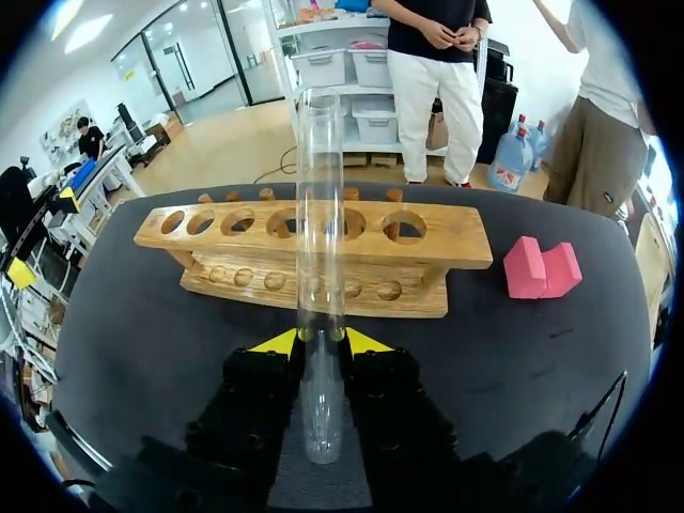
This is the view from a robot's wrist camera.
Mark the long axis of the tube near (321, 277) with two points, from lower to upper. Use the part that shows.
(326, 464) and (320, 88)
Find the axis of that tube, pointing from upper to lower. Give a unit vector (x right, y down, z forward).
[0.02, 1.00, -0.07]
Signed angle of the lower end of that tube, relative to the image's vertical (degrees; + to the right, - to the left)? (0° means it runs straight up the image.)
1
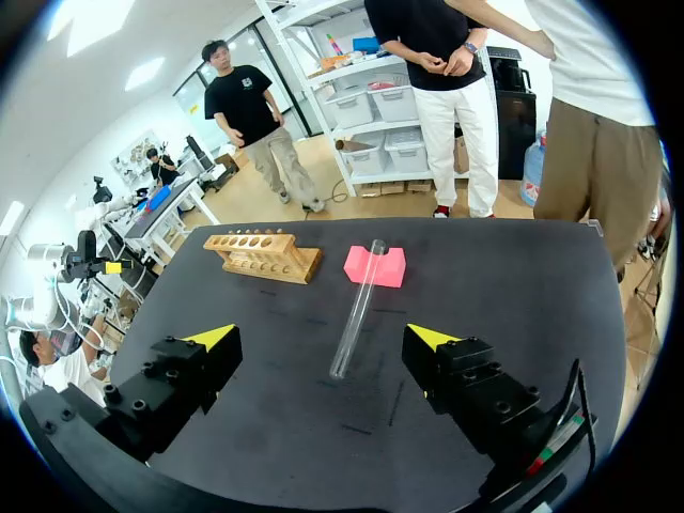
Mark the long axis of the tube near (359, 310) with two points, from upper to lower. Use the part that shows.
(380, 240) and (335, 379)
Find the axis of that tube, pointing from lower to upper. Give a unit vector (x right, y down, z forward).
[0.31, -0.86, 0.40]
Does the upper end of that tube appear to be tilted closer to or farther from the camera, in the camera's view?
Farther.
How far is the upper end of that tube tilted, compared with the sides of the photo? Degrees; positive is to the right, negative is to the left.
18
